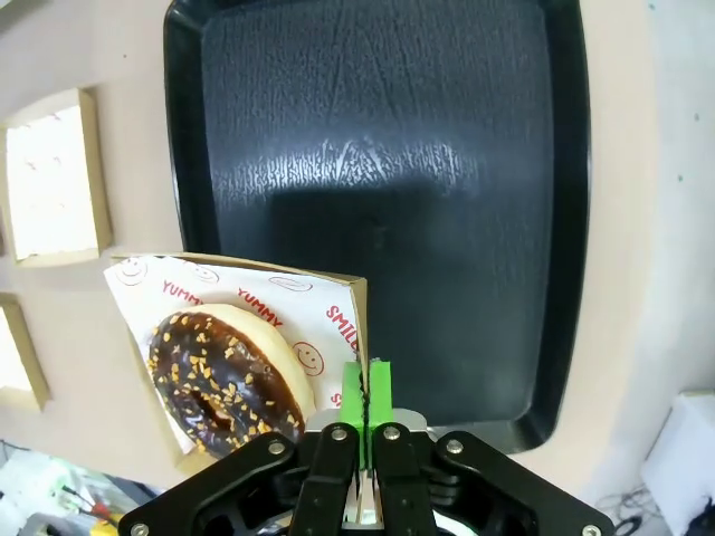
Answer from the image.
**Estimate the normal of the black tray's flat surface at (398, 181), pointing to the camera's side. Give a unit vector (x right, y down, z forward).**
x=-0.07, y=0.30, z=-0.95

